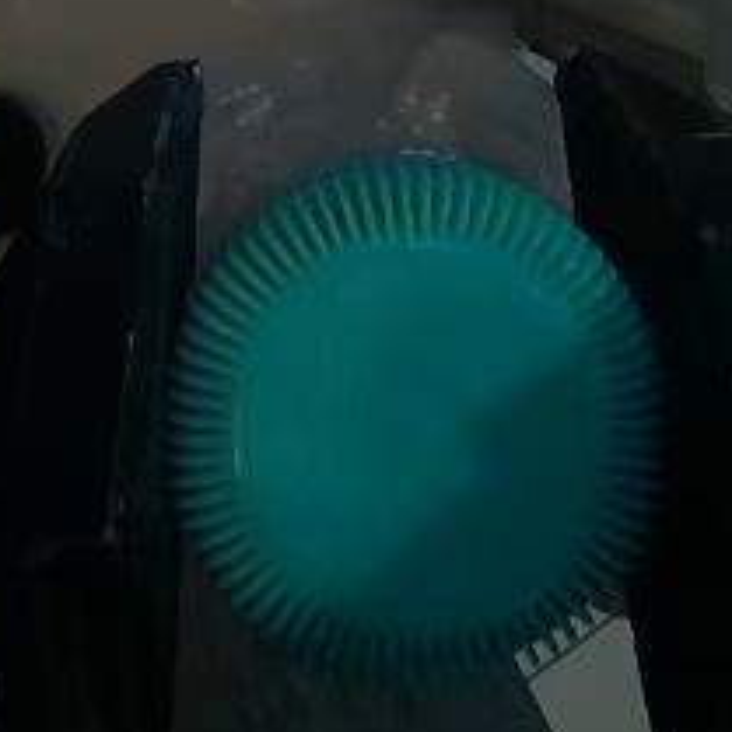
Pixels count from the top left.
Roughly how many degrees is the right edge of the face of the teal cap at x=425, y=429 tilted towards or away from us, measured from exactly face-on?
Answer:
6 degrees away from us
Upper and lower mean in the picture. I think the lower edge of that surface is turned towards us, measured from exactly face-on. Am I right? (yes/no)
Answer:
No
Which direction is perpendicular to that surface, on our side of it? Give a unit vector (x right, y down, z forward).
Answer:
x=0.06, y=0.20, z=-0.98
